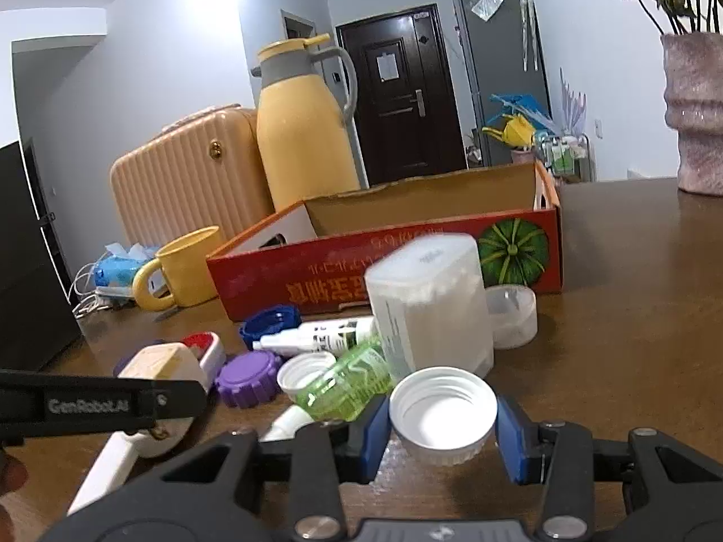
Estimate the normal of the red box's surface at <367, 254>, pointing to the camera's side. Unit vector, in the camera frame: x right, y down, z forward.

x=-0.30, y=0.44, z=-0.85

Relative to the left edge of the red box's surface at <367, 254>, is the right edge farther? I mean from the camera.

No.

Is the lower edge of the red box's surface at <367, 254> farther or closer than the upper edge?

Farther.

